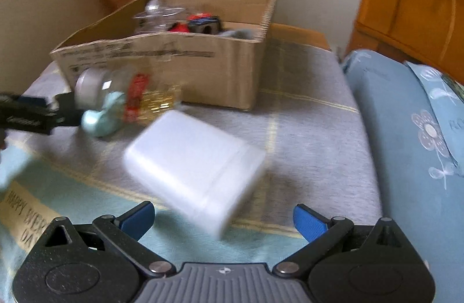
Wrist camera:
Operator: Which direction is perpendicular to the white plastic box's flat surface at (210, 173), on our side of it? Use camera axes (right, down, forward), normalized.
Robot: x=0.13, y=-0.47, z=-0.87
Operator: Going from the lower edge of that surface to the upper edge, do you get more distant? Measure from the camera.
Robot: Yep.
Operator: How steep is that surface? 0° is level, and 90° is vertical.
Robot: 10 degrees.
